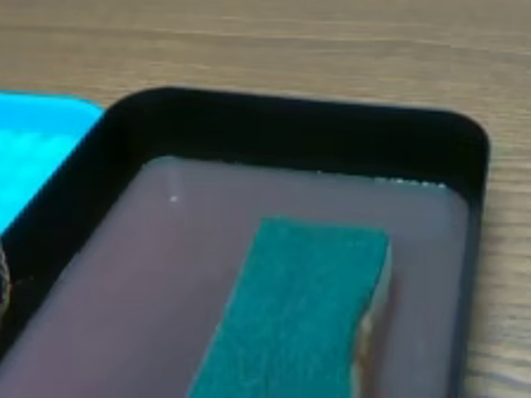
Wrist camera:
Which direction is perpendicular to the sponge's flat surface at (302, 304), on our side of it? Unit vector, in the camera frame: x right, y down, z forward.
(-0.11, -0.76, -0.64)
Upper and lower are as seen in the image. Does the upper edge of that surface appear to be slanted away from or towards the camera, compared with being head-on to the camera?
away
